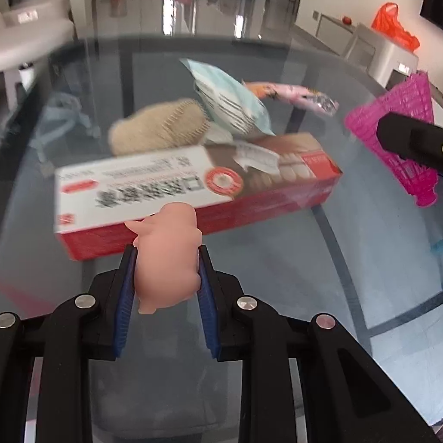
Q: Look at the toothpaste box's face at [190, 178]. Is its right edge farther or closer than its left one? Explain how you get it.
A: Normal (right, down, forward): x=0.22, y=-0.51, z=-0.83
Result: Farther.
